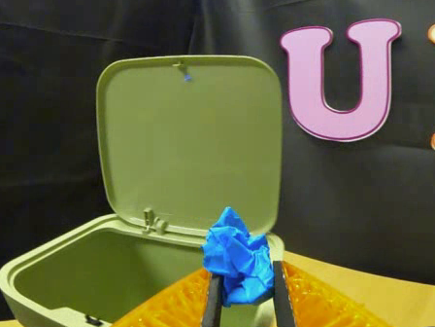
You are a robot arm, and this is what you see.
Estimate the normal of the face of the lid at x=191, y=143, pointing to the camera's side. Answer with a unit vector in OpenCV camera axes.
x=-0.32, y=0.25, z=-0.91

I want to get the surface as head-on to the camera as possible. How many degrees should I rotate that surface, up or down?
turn it up by 11°

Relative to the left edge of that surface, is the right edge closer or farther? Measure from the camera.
closer

